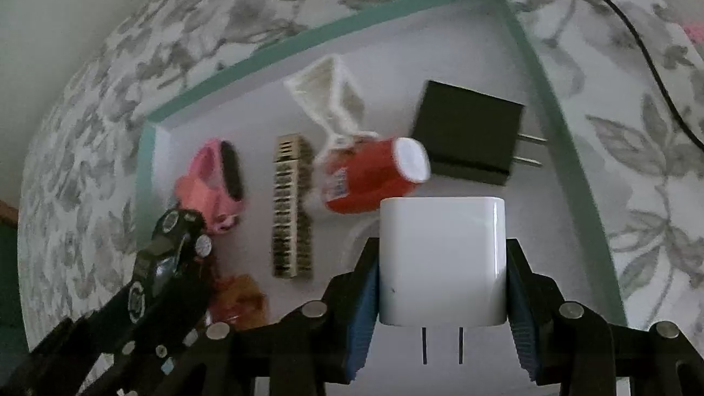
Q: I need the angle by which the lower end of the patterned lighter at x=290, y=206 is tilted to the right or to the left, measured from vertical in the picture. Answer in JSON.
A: {"direction": "left", "degrees": 1}
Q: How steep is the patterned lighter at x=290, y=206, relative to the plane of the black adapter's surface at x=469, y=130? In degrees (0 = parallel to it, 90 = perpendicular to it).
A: 3°
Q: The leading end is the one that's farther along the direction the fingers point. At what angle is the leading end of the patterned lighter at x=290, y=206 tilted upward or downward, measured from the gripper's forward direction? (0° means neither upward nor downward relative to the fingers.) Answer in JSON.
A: {"direction": "up", "degrees": 58}
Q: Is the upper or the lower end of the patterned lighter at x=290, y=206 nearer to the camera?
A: the lower end
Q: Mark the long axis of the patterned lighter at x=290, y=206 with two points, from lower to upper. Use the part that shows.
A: x=292, y=278 and x=293, y=134
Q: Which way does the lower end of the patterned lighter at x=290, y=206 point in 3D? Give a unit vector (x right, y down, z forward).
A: (0.02, 0.98, -0.20)
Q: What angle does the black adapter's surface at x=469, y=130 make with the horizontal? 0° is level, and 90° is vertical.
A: 5°
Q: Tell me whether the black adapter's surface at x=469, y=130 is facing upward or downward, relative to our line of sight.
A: up
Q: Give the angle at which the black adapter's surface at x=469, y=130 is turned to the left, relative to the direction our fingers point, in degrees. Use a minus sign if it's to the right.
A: 3
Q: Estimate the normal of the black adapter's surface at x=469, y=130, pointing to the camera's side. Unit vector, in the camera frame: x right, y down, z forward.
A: (-0.29, -0.13, -0.95)
